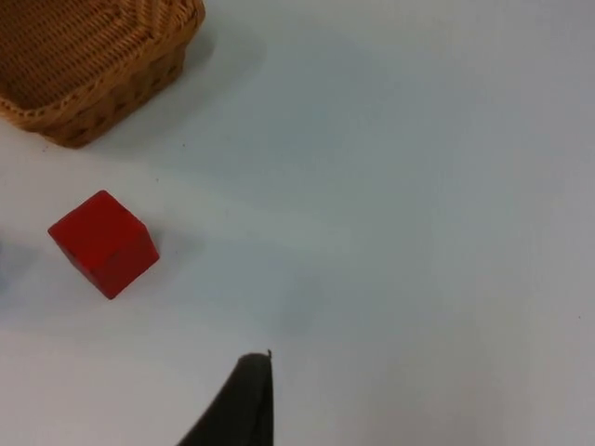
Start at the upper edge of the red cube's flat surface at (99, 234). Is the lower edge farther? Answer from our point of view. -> no
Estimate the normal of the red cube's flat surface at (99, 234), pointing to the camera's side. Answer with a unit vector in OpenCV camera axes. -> x=0.00, y=-0.54, z=-0.84
